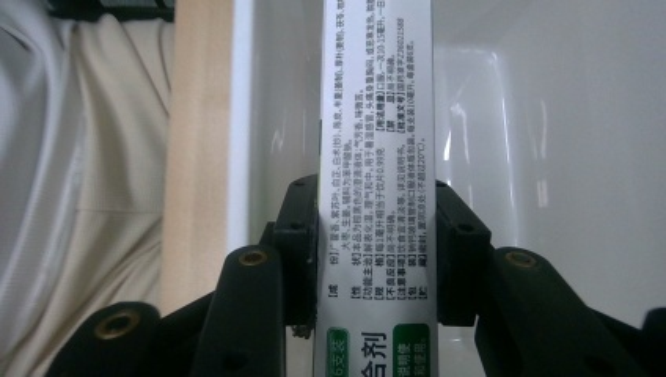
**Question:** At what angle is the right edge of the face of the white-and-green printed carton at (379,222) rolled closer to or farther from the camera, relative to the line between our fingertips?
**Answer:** 2° closer

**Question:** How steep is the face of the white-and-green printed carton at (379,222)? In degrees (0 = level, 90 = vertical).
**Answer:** 4°

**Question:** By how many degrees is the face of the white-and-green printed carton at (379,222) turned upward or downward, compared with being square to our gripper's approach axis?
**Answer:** 29° up

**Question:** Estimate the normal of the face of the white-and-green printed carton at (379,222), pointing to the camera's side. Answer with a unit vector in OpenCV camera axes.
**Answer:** x=-0.02, y=-0.20, z=-0.98

